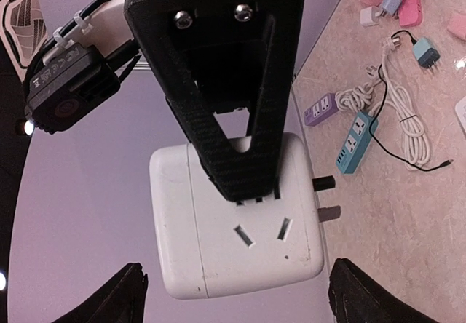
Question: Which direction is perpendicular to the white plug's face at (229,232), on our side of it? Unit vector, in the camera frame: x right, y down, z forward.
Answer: (0.03, -0.21, -0.98)

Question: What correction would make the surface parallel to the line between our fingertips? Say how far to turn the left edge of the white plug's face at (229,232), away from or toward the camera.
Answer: Turn it 2 deg away from the camera

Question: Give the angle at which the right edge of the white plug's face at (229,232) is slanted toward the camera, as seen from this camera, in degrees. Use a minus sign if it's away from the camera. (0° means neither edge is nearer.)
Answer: -1

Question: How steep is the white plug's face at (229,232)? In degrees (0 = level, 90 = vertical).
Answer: 79 deg

